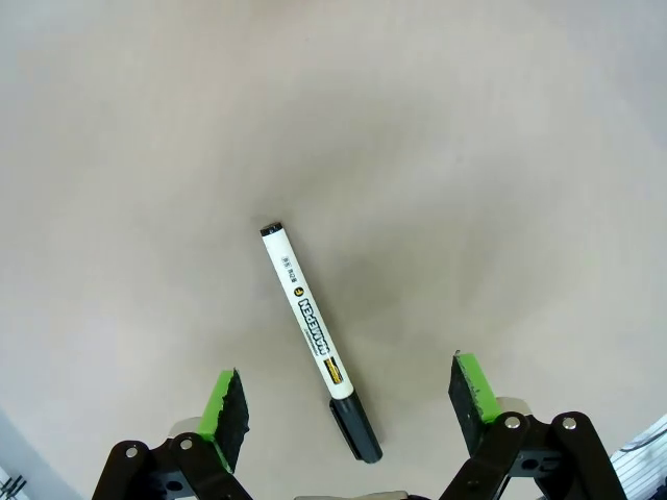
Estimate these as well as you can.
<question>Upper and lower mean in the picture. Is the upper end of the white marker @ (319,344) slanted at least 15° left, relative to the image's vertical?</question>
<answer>Yes.</answer>
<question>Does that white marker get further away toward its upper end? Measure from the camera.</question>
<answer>No.</answer>
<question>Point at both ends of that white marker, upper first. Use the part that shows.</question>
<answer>(270,224) and (372,463)</answer>
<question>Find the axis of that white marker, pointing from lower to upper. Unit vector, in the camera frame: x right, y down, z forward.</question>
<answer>(-0.34, -0.92, -0.19)</answer>
